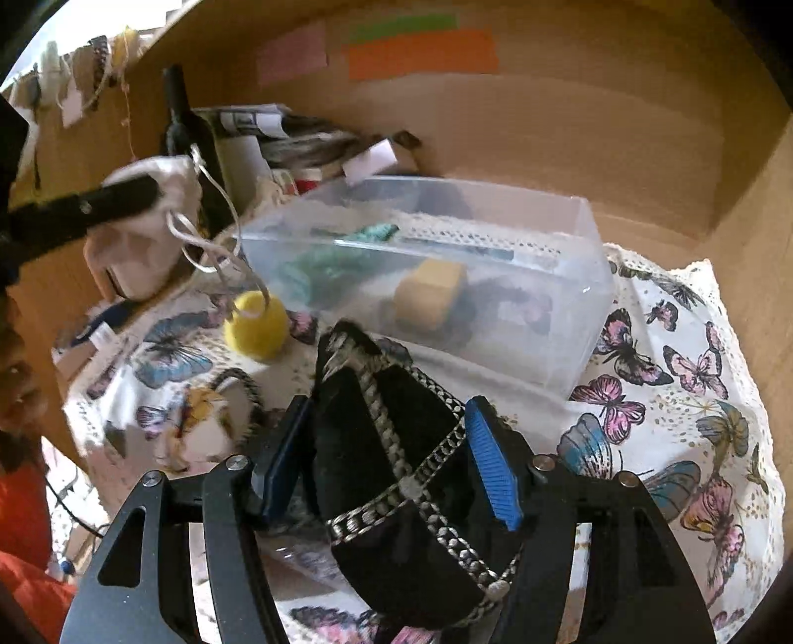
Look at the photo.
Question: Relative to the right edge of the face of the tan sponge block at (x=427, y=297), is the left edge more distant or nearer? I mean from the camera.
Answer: more distant

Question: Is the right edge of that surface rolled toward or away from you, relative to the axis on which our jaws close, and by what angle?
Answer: 28° toward

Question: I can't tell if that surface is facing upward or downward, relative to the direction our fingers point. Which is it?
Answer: down

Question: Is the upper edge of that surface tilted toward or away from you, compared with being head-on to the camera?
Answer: toward

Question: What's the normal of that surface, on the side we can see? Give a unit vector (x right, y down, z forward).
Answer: x=-0.46, y=0.61, z=-0.65

